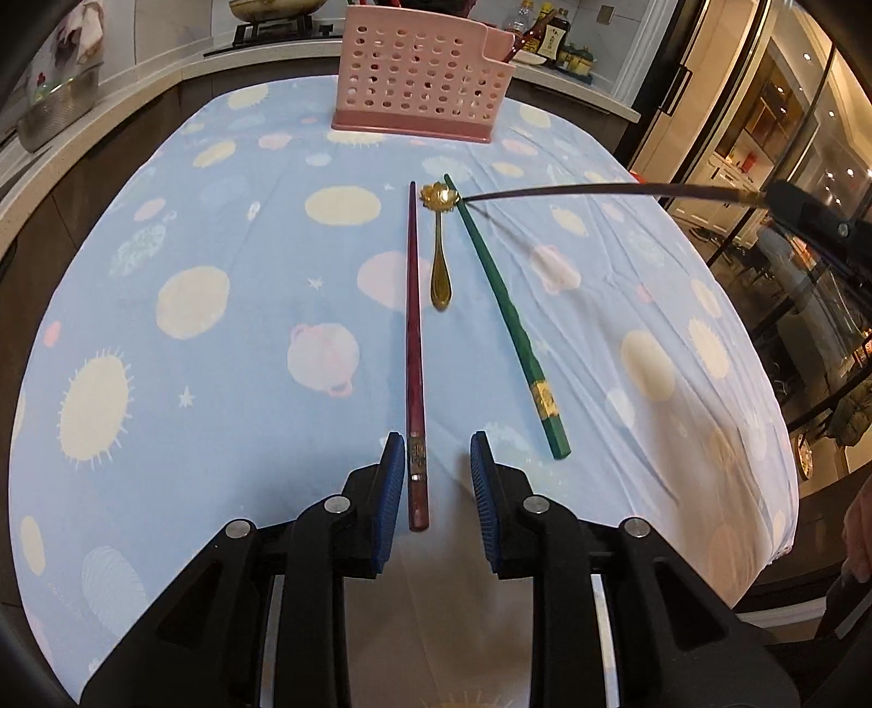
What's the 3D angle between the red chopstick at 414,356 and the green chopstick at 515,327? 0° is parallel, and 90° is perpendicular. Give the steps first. Ends: upper 412,181; lower 420,531
Axis, lower to upper (right, down, forward): [-0.05, -0.85, 0.52]
Other ends: upper 457,200; lower 563,458
Other axis, lower to upper: [-0.21, -0.84, 0.50]
Result: 9°.
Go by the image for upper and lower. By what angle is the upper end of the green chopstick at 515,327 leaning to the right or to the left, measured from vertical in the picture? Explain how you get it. Ends: upper 457,200; lower 563,458
Result: To the left by 22°.
